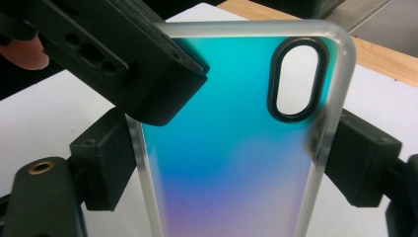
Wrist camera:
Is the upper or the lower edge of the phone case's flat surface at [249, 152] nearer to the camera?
The upper edge
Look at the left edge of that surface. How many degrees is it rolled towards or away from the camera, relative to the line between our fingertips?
2 deg away from the camera
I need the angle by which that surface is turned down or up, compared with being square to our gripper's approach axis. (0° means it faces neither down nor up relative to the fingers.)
10 deg down
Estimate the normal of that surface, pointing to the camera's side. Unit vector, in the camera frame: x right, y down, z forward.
[-0.04, 0.47, -0.88]
